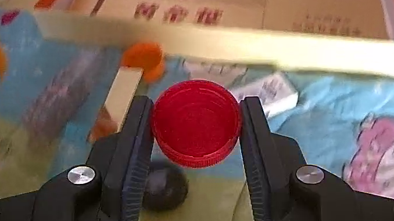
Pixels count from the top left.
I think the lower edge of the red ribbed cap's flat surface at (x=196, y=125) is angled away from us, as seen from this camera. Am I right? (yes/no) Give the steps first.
Normal (right, down, forward): (-0.16, -0.26, -0.95)
Result: no
